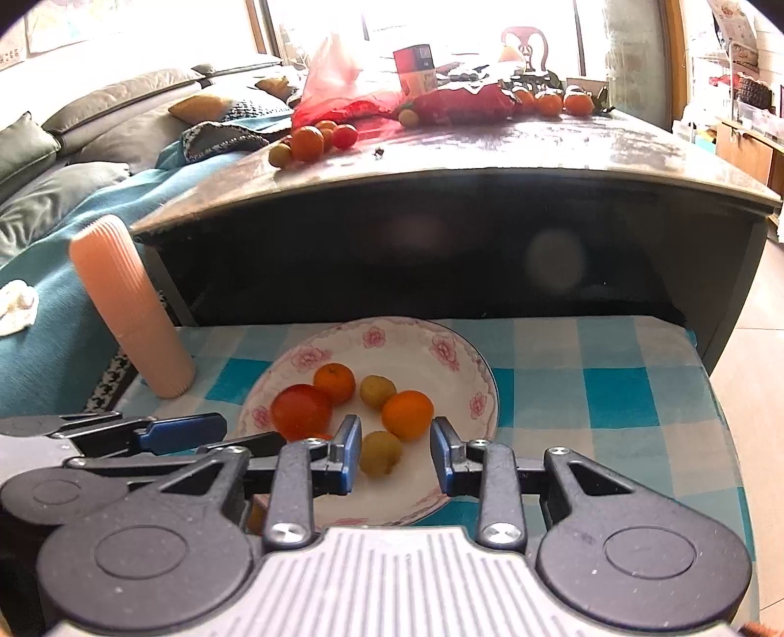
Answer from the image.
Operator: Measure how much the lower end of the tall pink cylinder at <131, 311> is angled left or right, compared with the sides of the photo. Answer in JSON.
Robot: {"direction": "right", "degrees": 29}
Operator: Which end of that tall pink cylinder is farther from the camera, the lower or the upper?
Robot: The lower end
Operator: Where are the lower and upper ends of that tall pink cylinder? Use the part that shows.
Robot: <182, 393> and <89, 225>
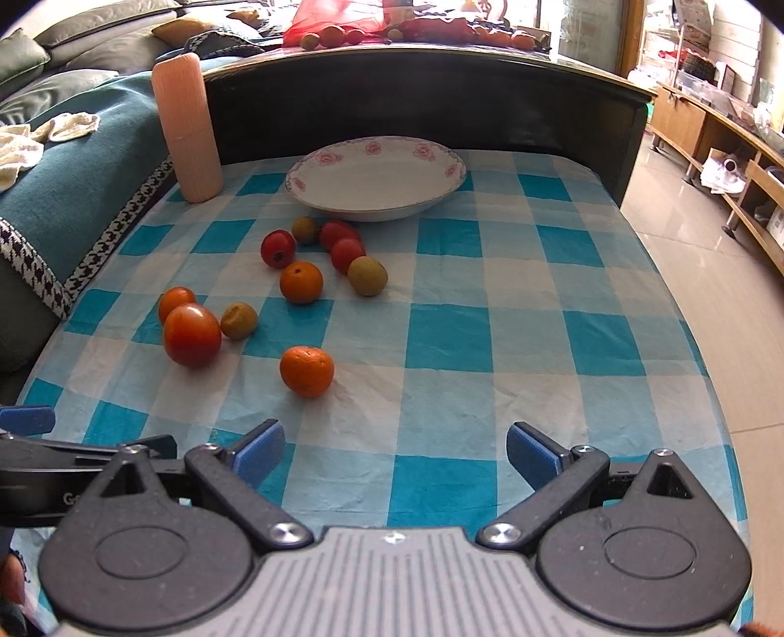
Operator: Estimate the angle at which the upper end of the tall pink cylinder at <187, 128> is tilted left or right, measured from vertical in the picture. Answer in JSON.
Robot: {"direction": "left", "degrees": 13}
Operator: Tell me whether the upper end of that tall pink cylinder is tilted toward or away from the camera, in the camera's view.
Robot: Toward
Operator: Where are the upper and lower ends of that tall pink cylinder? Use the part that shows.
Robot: <173, 57> and <206, 200>
